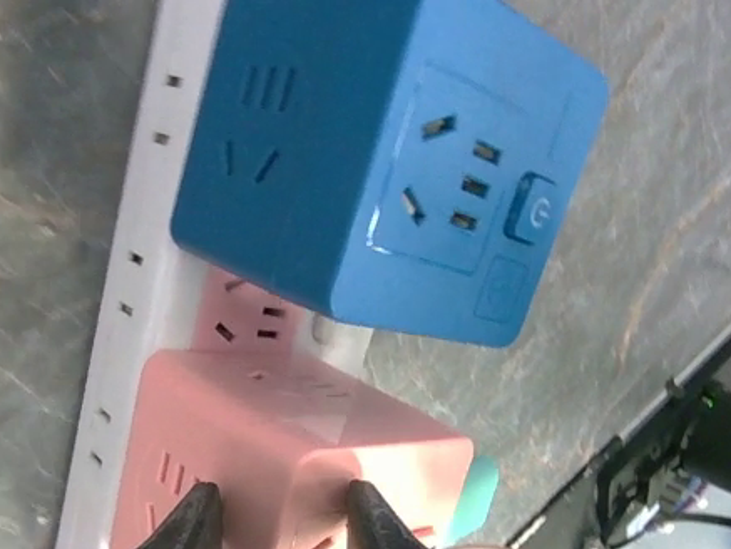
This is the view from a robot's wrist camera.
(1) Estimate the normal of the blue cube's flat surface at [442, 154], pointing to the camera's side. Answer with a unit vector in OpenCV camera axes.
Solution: [0.64, 0.26, -0.72]
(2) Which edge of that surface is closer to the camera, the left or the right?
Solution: The left edge.
